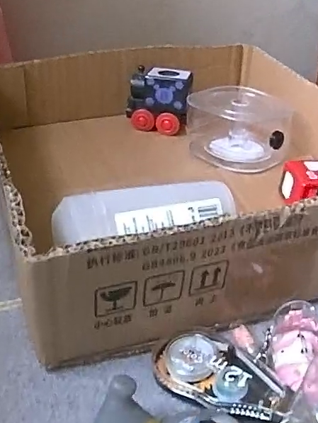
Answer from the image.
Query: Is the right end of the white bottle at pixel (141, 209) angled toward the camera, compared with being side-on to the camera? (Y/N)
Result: N
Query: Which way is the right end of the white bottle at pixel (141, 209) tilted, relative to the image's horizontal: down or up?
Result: Up.
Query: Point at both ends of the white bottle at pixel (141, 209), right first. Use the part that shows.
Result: (233, 197) and (50, 223)
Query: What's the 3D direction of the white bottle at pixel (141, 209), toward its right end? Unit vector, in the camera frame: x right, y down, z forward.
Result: x=0.92, y=-0.14, z=0.36
